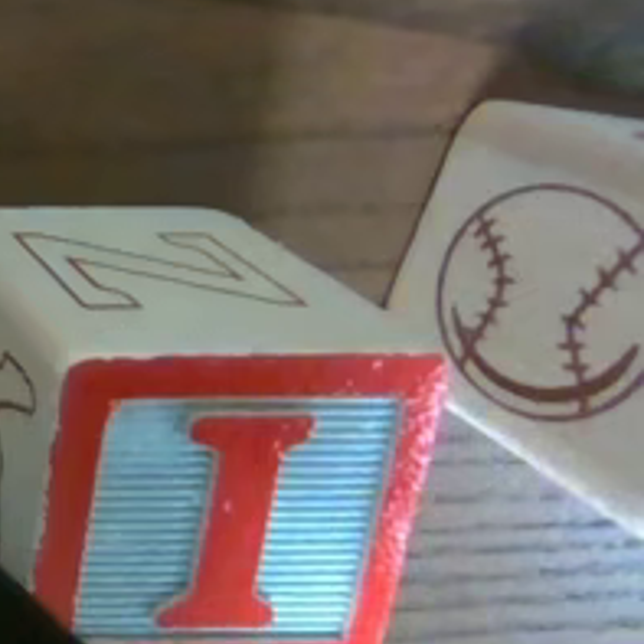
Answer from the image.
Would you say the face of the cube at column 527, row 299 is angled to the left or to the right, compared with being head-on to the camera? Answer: To the left.
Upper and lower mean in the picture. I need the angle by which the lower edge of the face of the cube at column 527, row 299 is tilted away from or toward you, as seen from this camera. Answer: 11 deg toward me.
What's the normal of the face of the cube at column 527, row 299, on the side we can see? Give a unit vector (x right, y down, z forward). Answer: [-0.78, -0.13, -0.61]
